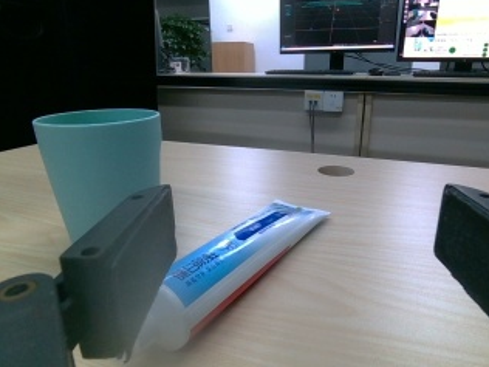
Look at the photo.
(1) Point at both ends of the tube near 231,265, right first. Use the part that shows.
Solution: 315,196 and 133,345
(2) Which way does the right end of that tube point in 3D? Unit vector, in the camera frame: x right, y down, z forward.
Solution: x=0.52, y=-0.24, z=0.82
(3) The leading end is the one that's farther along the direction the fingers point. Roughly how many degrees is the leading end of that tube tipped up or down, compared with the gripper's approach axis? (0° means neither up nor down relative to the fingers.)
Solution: 2 deg down.
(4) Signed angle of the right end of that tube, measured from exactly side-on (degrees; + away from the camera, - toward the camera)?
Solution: 52
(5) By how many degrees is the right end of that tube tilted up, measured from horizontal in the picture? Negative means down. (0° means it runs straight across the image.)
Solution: 39
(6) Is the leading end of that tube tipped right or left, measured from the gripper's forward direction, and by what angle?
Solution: 26 deg right.
